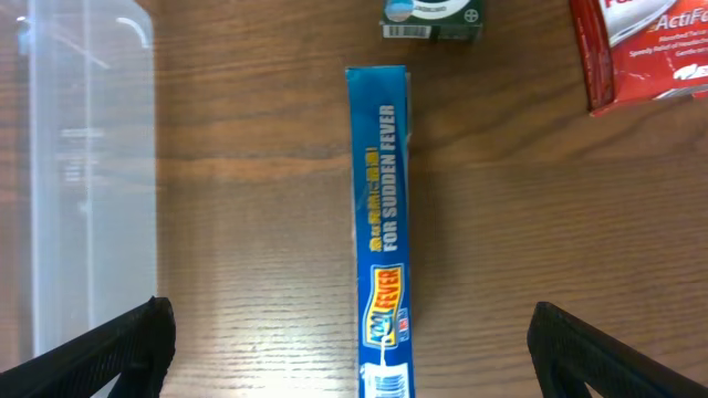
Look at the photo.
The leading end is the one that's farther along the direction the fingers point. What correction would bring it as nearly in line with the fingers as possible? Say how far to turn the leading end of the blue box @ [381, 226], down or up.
turn it 66° down
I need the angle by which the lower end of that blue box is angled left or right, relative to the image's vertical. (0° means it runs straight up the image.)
2° right
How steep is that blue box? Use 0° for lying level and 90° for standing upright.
1°
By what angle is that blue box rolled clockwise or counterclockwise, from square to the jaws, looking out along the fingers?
3° counterclockwise
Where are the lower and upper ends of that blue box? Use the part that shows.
[388, 397] and [374, 67]
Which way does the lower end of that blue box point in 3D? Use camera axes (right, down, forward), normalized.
[0.04, 1.00, 0.01]
